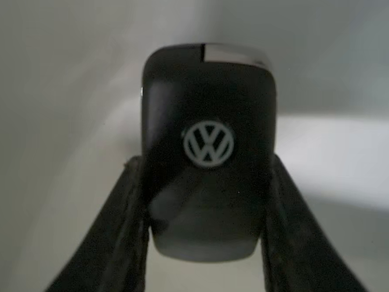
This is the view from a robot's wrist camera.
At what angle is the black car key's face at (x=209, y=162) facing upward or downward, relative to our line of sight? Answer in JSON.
{"direction": "down", "degrees": 30}
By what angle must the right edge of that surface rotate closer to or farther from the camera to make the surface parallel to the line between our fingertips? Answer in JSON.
{"turn": "none", "degrees": 0}
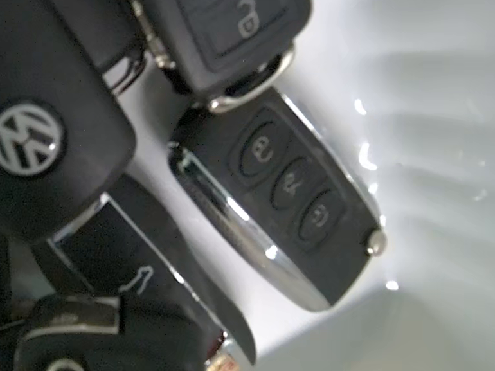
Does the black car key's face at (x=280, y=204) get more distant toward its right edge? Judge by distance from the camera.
Yes.
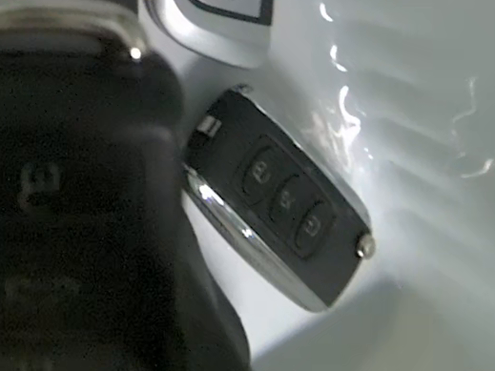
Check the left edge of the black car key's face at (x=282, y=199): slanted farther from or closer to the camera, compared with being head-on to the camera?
Closer.
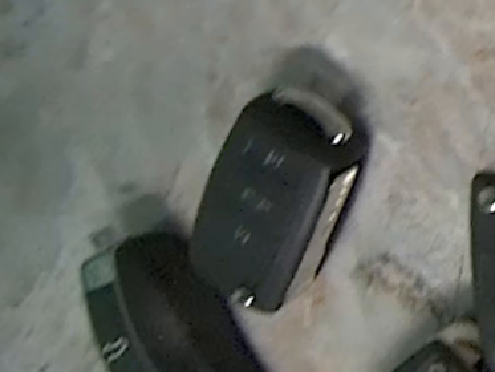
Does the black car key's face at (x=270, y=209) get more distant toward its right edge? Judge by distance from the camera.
No.
